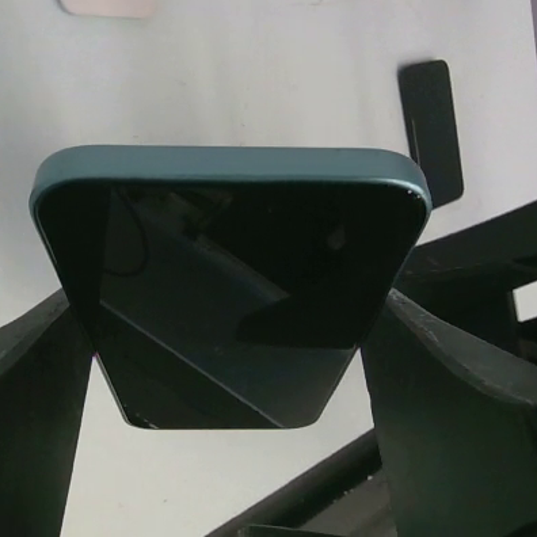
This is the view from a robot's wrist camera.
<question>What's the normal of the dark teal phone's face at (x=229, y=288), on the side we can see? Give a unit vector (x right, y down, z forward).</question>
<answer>[0.04, 0.82, -0.56]</answer>
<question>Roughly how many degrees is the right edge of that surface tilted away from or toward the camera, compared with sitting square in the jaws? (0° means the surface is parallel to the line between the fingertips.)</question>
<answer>0°</answer>
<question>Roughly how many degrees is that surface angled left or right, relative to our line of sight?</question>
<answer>0°</answer>
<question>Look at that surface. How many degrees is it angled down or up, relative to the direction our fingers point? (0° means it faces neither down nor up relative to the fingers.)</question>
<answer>1° up</answer>
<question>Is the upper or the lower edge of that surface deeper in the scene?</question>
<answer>The lower edge</answer>
